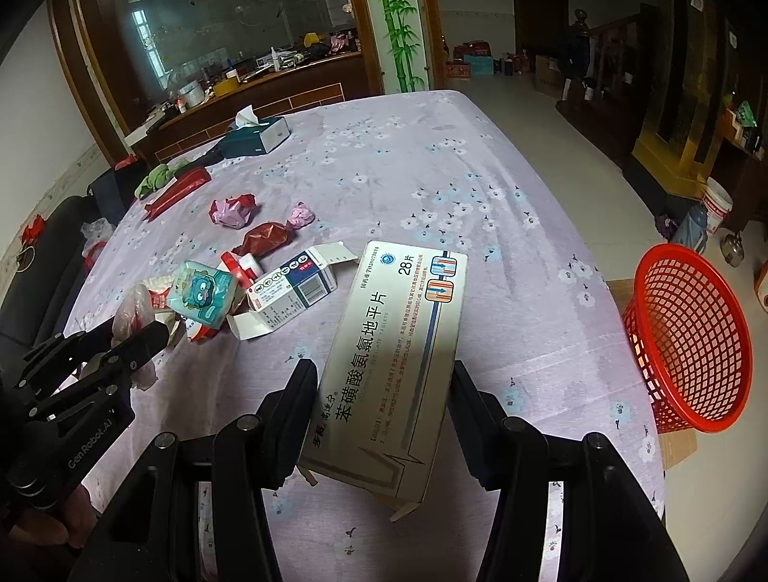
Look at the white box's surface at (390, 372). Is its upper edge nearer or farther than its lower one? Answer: Farther
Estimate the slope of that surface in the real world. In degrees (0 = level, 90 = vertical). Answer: 4 degrees
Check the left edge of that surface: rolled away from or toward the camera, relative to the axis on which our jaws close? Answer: Away
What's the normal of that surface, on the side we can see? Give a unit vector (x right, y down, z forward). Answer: (-0.14, -0.53, -0.83)
